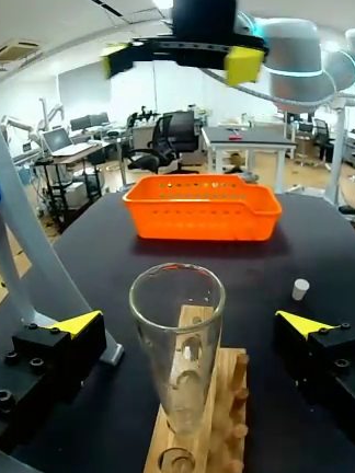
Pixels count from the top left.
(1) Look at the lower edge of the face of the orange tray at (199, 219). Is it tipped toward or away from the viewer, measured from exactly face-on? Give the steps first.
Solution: Normal (right, down, forward): (-0.15, 0.68, -0.72)
Result: away from the viewer
